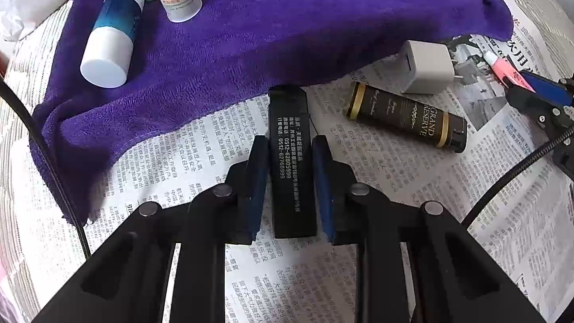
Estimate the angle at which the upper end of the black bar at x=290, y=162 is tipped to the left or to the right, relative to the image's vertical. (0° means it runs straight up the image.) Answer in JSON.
{"direction": "left", "degrees": 3}
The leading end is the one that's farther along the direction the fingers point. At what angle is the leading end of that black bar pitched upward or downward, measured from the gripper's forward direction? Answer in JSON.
{"direction": "up", "degrees": 45}
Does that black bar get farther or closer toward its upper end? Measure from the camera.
Farther.
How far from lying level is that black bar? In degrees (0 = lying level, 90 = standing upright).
1 deg.
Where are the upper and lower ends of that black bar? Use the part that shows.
x=286, y=85 and x=295, y=238
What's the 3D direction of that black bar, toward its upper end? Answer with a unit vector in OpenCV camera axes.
[-0.05, -0.98, 0.19]
